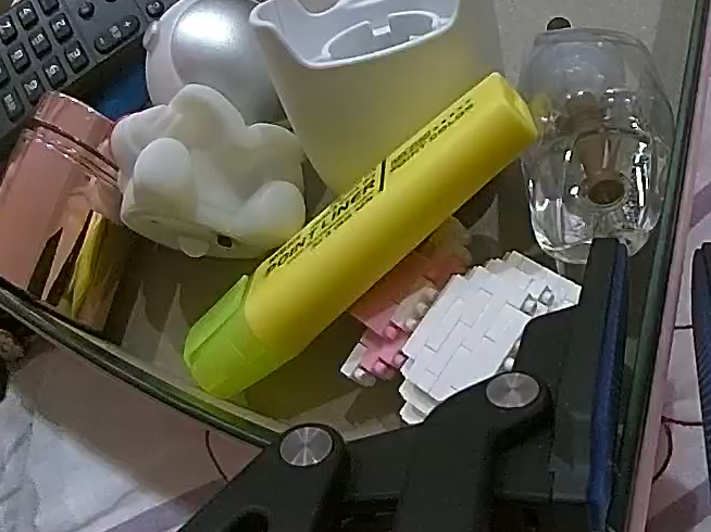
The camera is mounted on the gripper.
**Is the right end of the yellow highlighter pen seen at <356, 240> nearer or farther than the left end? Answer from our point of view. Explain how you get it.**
Ends: right <522, 99>; left <198, 385>
Axis, left to right (right, down, forward): [0.69, -0.59, -0.43]
Result: Nearer

